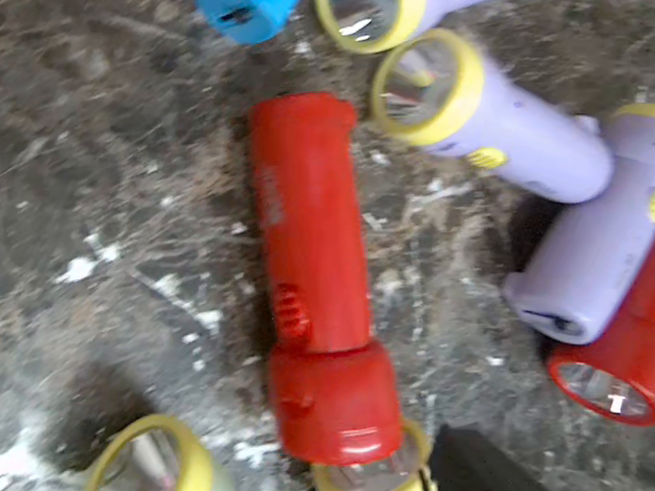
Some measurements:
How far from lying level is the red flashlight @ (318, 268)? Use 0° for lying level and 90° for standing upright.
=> 4°
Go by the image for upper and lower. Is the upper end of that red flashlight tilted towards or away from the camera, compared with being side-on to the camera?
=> towards the camera
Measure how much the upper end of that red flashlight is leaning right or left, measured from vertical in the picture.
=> left by 7°
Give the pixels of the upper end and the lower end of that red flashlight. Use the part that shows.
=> (298, 94) and (342, 465)
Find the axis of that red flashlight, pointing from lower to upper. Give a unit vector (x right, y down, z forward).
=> (-0.10, -0.99, -0.10)
